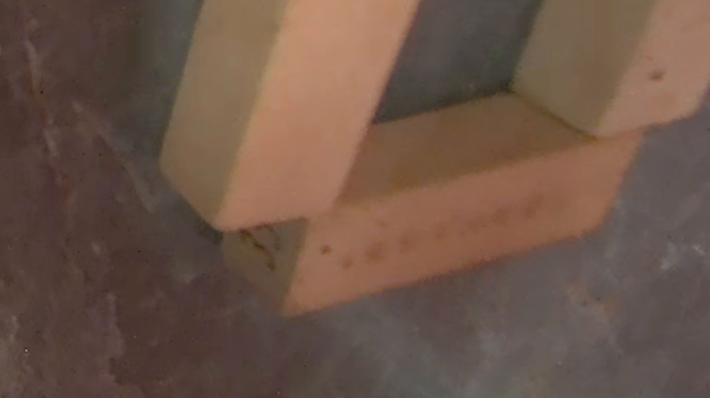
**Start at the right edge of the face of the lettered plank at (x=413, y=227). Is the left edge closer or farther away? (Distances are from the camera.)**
closer

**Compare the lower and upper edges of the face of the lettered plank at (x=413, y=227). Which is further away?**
lower

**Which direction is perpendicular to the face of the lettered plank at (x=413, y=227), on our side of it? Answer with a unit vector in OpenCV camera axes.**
[0.69, 0.59, -0.42]

